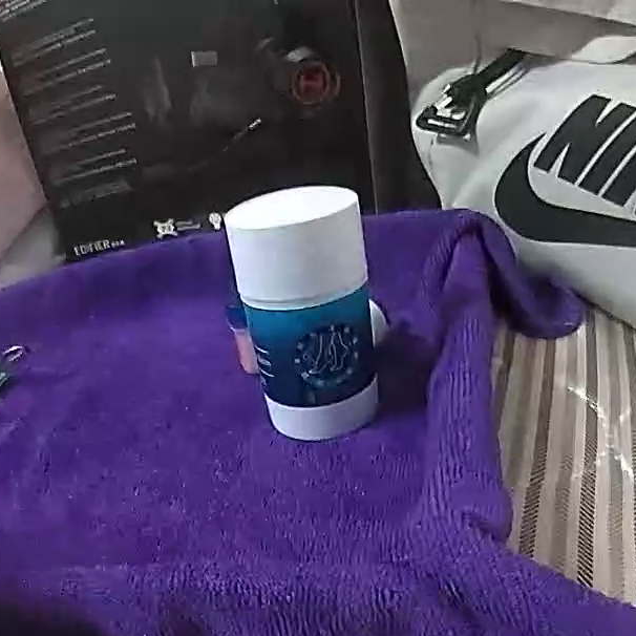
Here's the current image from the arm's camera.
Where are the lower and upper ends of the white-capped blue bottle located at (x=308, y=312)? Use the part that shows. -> (x=328, y=438) and (x=290, y=188)
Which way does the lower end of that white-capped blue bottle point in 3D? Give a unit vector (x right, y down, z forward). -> x=0.13, y=0.89, z=0.44
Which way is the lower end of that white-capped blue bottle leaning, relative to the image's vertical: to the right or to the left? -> Right
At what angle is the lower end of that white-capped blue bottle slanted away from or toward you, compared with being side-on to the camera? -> 27° away
